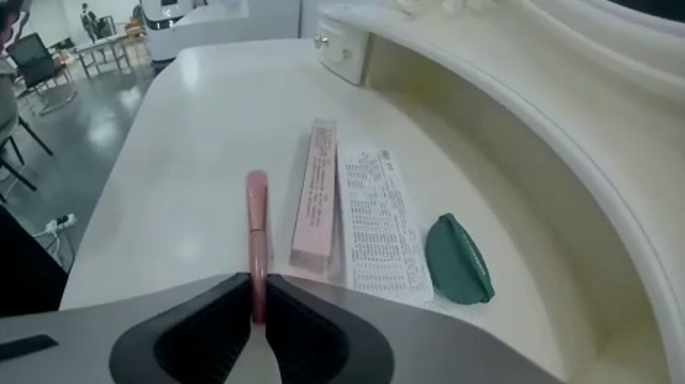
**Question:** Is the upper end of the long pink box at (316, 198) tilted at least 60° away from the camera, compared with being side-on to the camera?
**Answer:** No

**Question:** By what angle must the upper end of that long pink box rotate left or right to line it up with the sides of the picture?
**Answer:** Turn it left by 5°

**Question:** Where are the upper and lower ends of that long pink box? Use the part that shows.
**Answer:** (322, 120) and (307, 278)

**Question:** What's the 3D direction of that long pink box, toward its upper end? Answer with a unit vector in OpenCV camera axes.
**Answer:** x=0.00, y=-0.78, z=0.63

